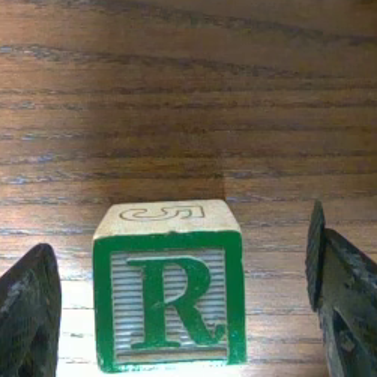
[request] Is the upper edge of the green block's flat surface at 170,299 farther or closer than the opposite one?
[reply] closer
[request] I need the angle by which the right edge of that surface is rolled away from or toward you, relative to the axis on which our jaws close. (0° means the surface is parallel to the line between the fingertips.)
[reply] 0°
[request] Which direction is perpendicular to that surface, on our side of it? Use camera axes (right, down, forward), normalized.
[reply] x=0.03, y=0.14, z=-0.99
